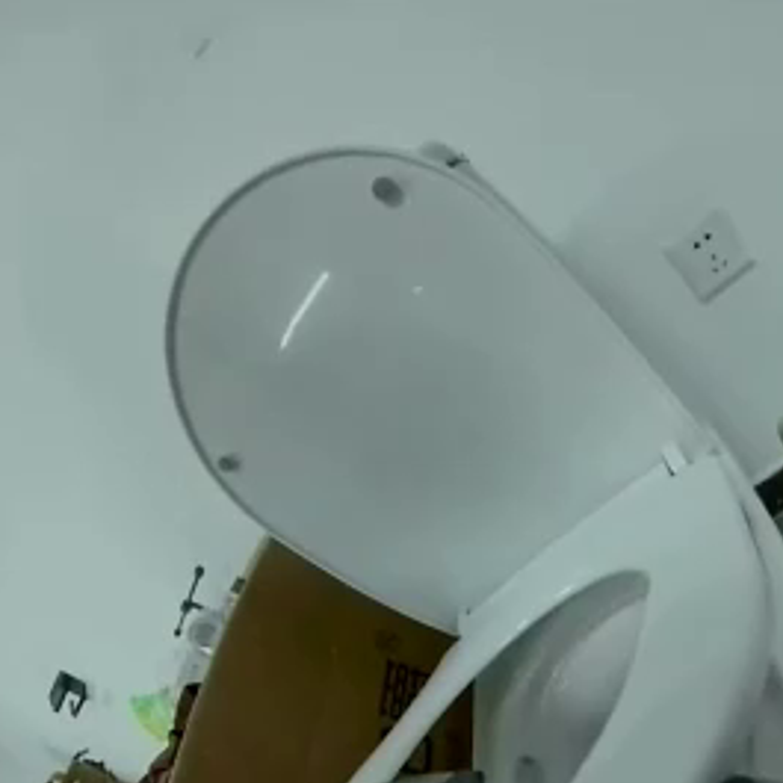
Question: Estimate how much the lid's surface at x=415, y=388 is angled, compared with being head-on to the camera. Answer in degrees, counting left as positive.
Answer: 16

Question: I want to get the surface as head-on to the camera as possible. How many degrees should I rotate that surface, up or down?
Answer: turn it 22 degrees up

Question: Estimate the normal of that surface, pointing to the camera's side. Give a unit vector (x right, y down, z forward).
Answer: (-0.30, 0.37, -0.88)

